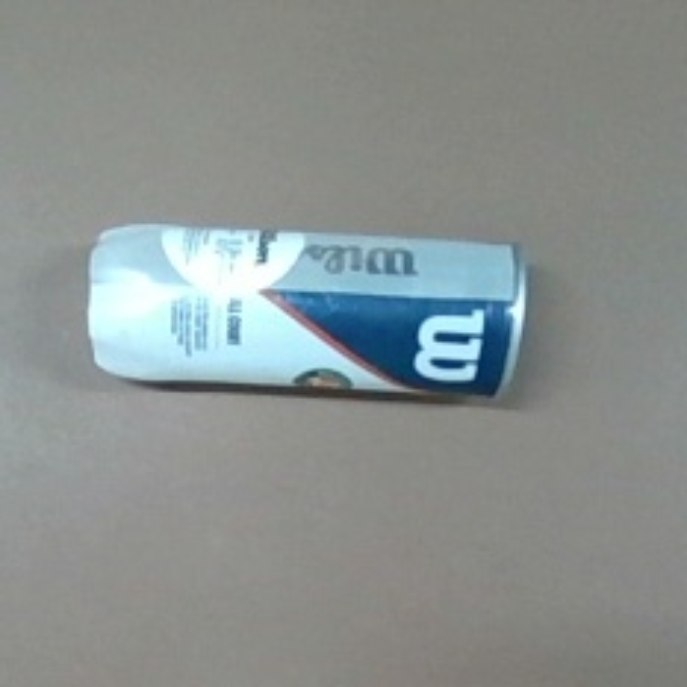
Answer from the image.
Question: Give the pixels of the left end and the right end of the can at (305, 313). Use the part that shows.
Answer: (90, 303) and (522, 325)

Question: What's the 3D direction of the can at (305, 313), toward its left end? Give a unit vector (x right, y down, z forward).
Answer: [-1.00, -0.06, -0.01]

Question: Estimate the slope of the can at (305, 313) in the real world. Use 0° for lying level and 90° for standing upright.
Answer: 2°

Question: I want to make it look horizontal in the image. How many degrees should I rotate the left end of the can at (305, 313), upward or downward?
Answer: turn it 3° down

